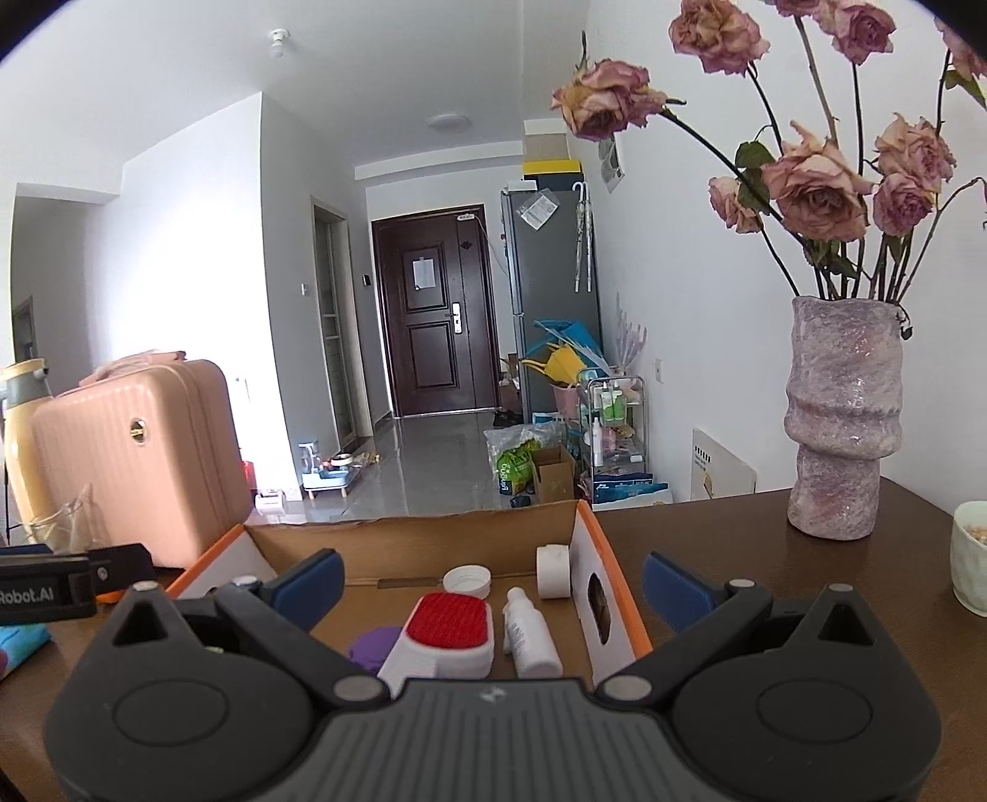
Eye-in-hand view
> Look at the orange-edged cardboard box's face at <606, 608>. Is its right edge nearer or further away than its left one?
nearer
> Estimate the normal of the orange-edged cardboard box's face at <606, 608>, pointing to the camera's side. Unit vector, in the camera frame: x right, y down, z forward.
x=-1.00, y=-0.10, z=-0.01
